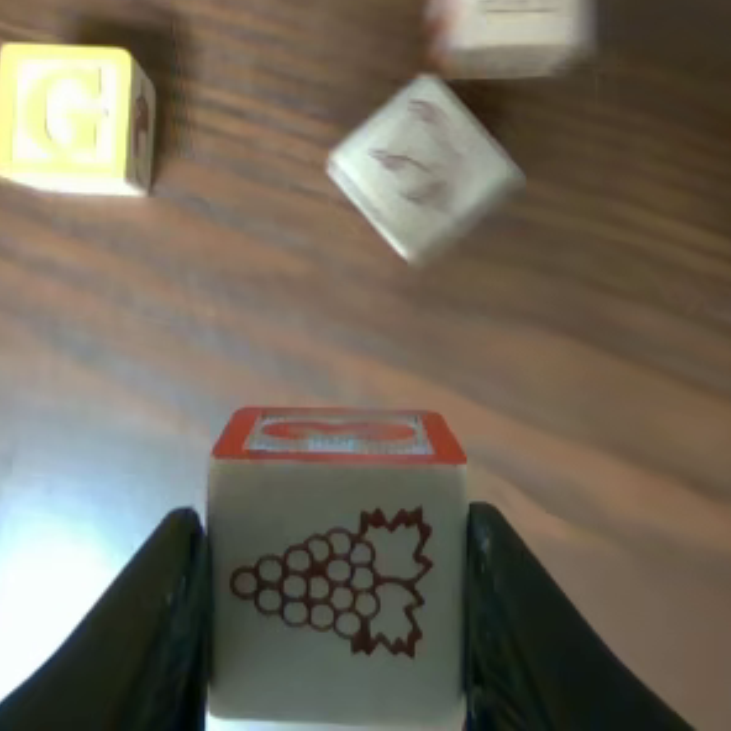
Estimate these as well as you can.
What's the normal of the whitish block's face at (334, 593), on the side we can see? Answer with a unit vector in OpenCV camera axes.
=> [0.00, 0.08, -1.00]
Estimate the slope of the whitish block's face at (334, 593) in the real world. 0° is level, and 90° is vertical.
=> 4 degrees
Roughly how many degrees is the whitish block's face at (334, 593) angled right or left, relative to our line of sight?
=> 2 degrees left
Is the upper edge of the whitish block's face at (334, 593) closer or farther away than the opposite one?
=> Closer
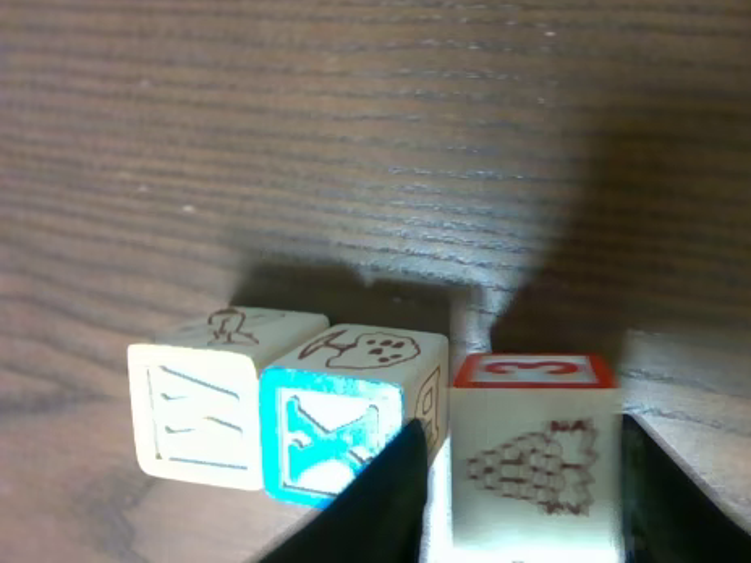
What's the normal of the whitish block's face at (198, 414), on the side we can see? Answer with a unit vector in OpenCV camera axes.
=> [-0.40, 0.19, -0.90]
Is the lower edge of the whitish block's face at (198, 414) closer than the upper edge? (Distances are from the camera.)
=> No
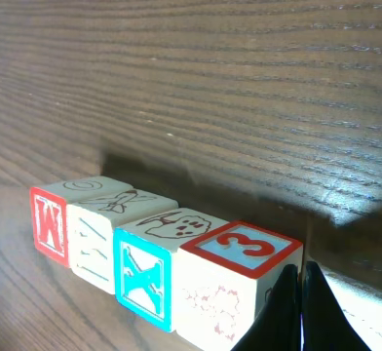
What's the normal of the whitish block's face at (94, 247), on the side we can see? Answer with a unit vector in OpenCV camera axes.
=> [-0.73, 0.12, -0.67]
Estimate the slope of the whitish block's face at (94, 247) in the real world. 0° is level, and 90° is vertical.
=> 2 degrees
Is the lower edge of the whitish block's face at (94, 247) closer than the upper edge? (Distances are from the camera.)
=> No
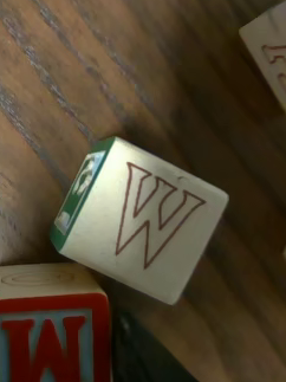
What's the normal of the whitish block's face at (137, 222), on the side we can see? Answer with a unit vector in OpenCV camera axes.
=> [0.34, 0.07, -0.94]
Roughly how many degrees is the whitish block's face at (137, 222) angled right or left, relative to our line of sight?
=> 20 degrees right
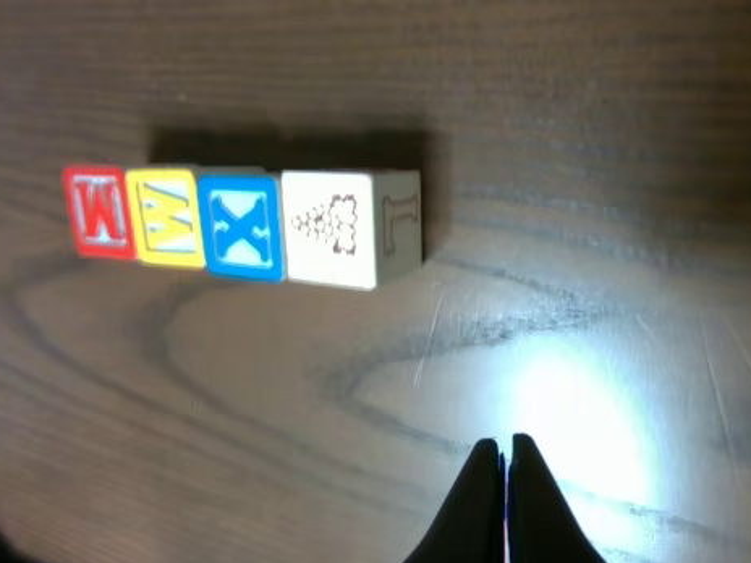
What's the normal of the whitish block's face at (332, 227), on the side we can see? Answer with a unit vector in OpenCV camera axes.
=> [-0.52, 0.23, -0.82]
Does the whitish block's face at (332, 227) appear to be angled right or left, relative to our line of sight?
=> Left
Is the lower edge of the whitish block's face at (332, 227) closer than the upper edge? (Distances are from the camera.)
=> No
